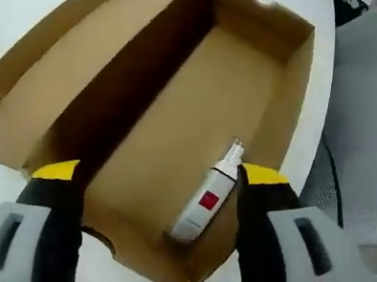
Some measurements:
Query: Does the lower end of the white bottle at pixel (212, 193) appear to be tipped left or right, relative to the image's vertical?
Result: Left.
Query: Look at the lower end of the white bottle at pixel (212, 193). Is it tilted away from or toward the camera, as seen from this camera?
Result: Toward.
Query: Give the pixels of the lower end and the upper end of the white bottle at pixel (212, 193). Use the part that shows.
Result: (176, 240) and (242, 142)
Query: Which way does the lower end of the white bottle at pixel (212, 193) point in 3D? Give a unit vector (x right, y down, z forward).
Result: [-0.55, 0.79, -0.28]
